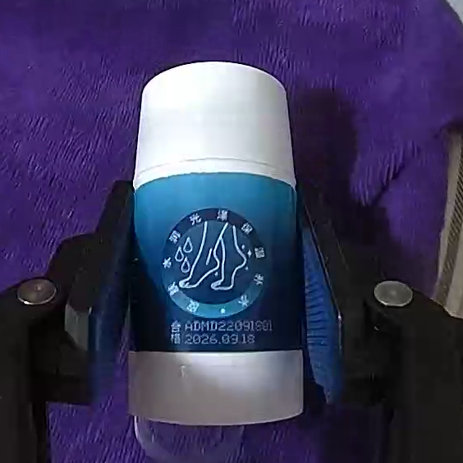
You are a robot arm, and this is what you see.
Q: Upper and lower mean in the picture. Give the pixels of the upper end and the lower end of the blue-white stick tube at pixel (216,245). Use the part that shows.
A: (212,62) and (221,425)
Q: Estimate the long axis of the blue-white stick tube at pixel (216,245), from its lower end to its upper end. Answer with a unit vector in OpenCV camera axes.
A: (-0.03, -0.99, 0.16)
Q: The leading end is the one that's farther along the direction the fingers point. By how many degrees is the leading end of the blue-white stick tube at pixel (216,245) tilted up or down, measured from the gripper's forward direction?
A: 48° up
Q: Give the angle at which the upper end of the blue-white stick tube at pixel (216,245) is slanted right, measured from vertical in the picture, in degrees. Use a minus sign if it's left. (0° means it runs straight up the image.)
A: -1
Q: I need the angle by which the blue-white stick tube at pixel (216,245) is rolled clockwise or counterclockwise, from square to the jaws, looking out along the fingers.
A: 2° counterclockwise
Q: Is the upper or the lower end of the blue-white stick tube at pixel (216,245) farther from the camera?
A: the upper end
